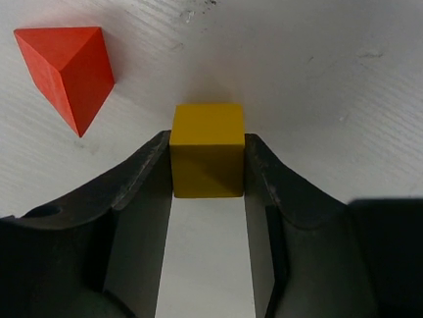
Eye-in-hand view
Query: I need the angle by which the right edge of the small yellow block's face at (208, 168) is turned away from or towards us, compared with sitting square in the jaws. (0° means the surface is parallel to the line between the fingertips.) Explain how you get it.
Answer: Normal (right, down, forward): [-0.06, 0.62, -0.78]
Line between the fingertips: [1.00, 0.01, -0.03]
Result: 2° towards
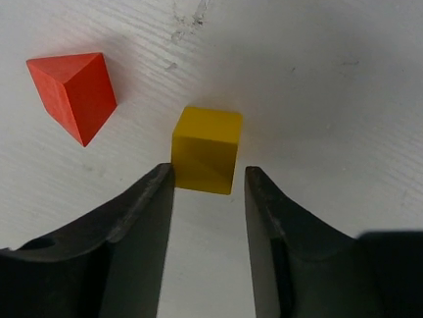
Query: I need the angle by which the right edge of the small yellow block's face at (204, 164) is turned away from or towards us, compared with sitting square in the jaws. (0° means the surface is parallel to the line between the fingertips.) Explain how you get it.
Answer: Normal (right, down, forward): [-0.15, 0.50, -0.85]
Line between the fingertips: [1.00, 0.01, -0.03]
Result: 7° towards
